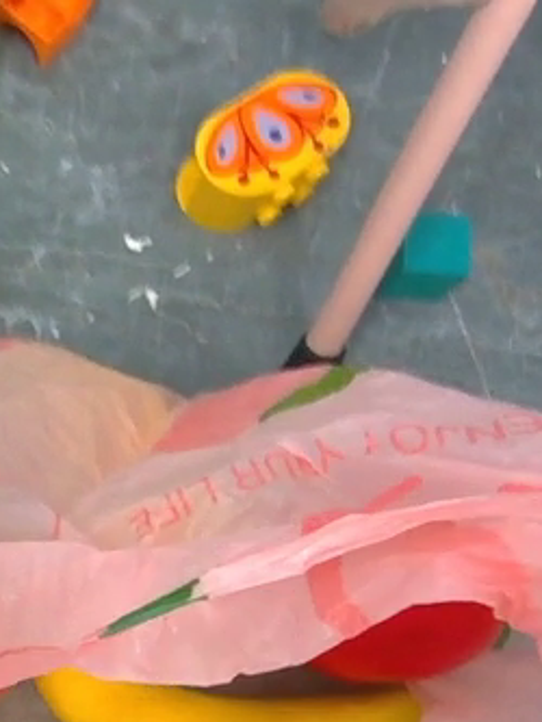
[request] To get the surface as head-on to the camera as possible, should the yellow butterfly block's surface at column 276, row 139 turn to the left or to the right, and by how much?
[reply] turn it to the left by 19°
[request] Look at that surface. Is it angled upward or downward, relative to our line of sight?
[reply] upward
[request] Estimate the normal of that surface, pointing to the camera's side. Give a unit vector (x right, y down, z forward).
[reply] (0.30, -0.30, -0.90)
